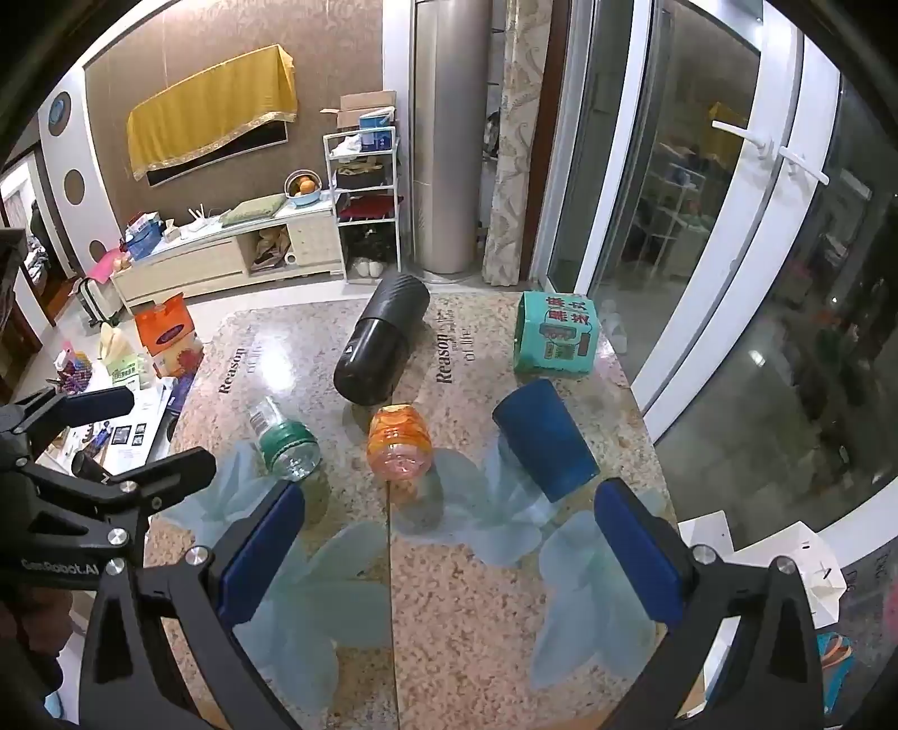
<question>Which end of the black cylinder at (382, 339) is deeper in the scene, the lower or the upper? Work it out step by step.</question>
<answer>Ends: upper (410, 275); lower (356, 404)
Axis, lower to upper (right, down, forward): x=0.24, y=-0.83, z=0.50
Result: Upper</answer>
